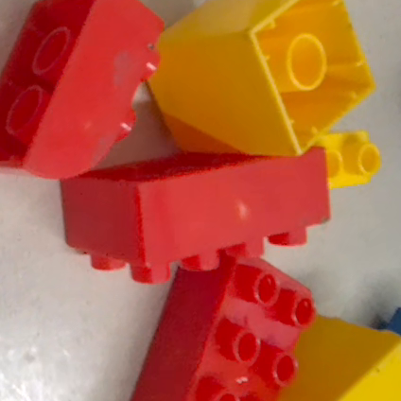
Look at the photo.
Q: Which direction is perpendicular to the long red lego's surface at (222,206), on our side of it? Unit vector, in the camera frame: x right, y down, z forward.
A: (0.71, 0.08, -0.70)
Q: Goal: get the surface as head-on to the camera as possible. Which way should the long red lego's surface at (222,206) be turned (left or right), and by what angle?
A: turn it left by 47°
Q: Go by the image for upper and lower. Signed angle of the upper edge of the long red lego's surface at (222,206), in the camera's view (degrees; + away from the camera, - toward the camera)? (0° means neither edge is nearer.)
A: -7
